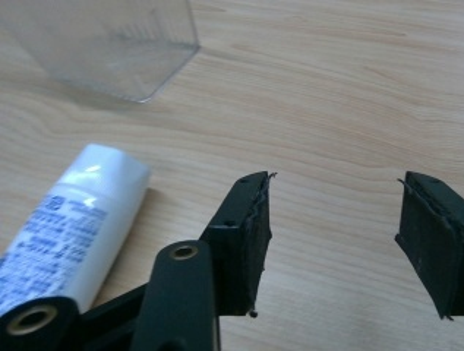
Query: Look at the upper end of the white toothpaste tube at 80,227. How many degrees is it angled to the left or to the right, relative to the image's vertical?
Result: 28° right.
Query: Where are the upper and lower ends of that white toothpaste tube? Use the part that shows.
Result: 121,151 and 30,319
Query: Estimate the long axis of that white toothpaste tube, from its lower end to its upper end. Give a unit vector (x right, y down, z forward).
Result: (0.29, -0.88, 0.38)
